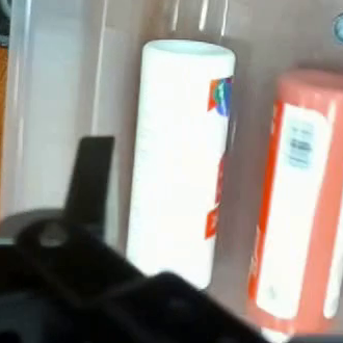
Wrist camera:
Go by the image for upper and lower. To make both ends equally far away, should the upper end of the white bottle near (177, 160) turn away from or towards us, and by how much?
Turn it 16° away from us
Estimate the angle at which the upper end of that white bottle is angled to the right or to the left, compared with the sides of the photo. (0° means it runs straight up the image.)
5° to the right
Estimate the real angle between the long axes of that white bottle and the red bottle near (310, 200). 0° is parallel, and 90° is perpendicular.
3°
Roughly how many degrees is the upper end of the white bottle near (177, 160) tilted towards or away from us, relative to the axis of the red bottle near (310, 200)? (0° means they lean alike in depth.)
2° away from us
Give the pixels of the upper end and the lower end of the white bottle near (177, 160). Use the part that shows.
(188, 40) and (165, 285)
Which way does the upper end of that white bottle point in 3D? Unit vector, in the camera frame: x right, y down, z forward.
[0.09, -0.95, -0.29]
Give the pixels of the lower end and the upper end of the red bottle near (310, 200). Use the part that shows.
(285, 333) and (334, 73)
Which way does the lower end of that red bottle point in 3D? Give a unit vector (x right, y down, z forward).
[-0.14, 0.94, 0.32]
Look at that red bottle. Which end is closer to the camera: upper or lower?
The upper end
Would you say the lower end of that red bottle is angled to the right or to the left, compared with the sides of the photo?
To the left
